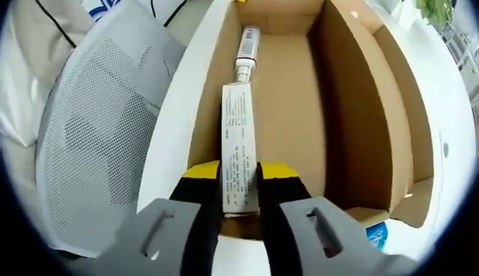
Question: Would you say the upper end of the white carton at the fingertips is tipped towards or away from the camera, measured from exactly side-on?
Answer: away from the camera

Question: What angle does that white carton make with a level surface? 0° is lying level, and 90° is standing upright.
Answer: 1 deg

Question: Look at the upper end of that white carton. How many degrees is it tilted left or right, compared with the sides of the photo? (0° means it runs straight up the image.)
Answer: 0 deg

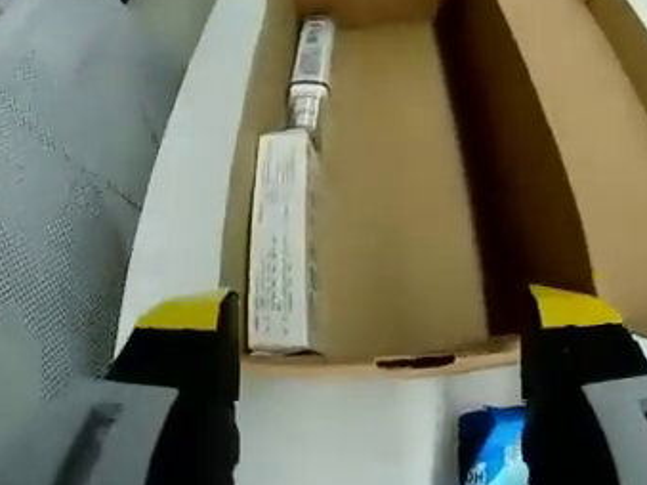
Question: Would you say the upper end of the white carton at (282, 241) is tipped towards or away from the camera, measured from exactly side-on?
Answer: away from the camera

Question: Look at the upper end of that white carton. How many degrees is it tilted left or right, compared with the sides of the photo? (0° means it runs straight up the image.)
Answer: 2 deg right

